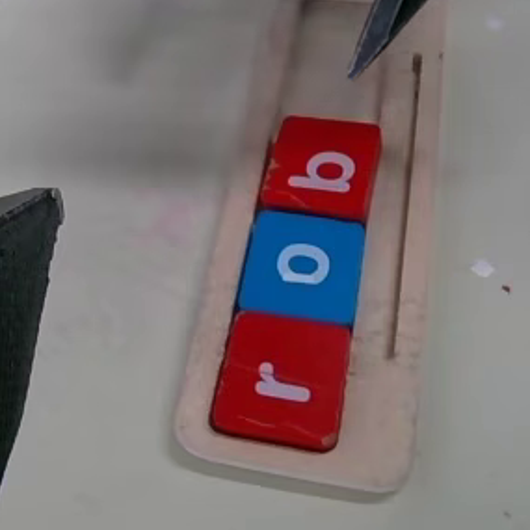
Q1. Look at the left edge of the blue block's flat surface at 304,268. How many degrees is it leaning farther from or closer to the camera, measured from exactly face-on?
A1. 0°.

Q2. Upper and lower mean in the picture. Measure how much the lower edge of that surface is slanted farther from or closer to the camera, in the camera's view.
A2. Closer to the camera by 26°.

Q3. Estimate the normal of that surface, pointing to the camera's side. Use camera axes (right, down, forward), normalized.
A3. x=-0.04, y=-0.44, z=-0.90

